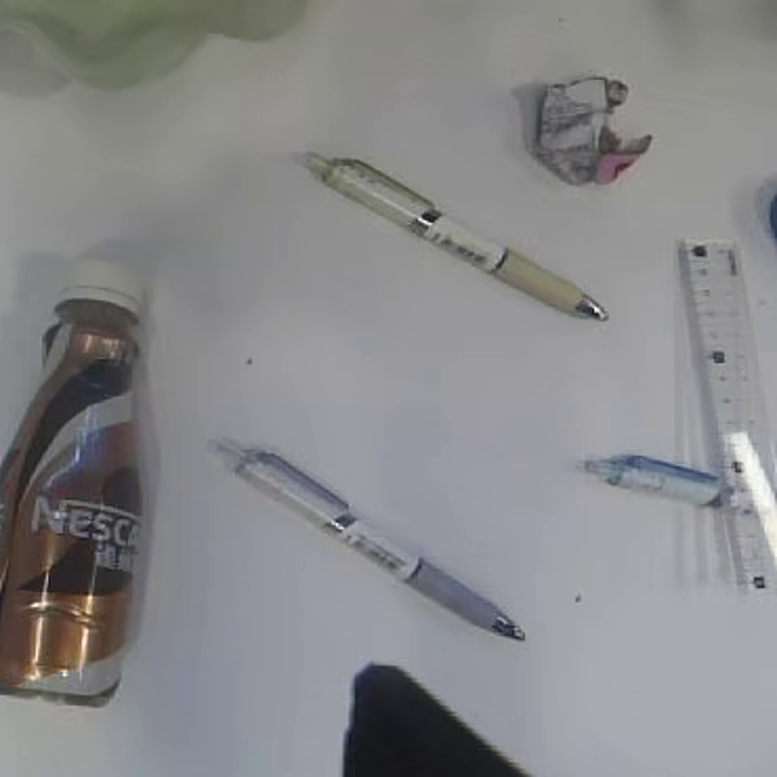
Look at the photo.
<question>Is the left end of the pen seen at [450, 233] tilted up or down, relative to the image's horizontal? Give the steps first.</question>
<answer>Ends: left [303, 150]; right [605, 320]
Result: Up</answer>
